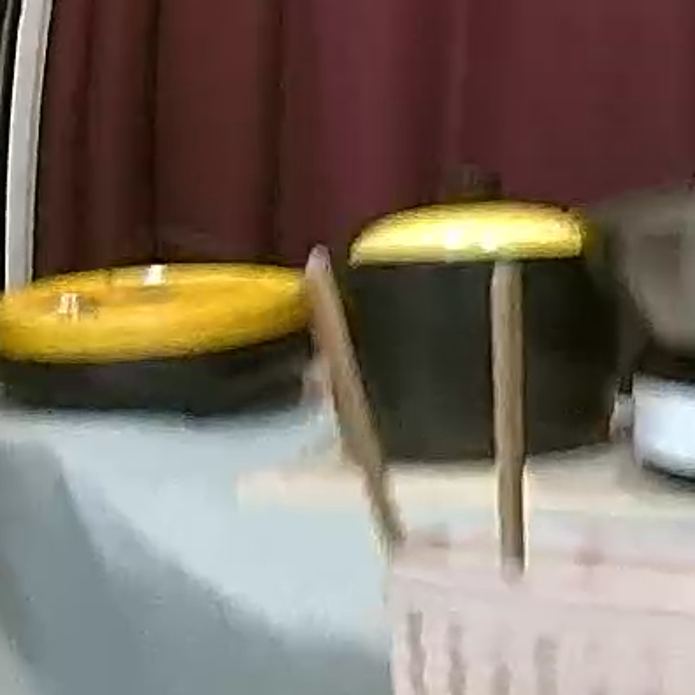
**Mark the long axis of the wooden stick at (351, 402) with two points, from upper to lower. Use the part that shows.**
(312, 250) and (396, 553)

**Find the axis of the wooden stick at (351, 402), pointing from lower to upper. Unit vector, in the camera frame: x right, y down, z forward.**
(-0.27, -0.95, -0.15)

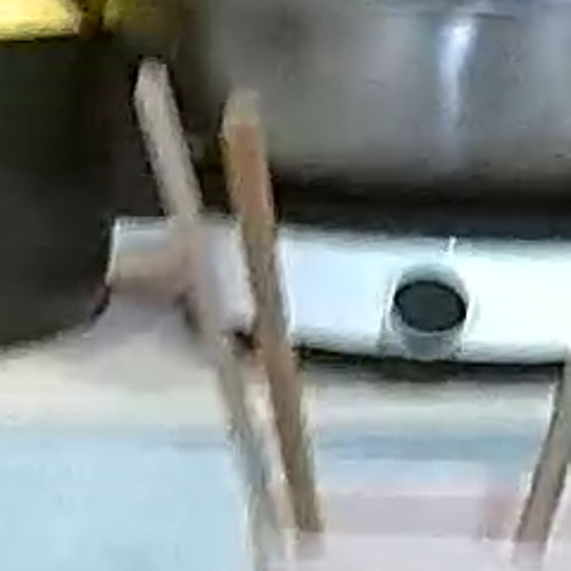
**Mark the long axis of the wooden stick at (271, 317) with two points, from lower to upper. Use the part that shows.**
(308, 542) and (234, 92)

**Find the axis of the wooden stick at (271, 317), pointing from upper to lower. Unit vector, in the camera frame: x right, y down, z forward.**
(0.14, 0.90, 0.41)

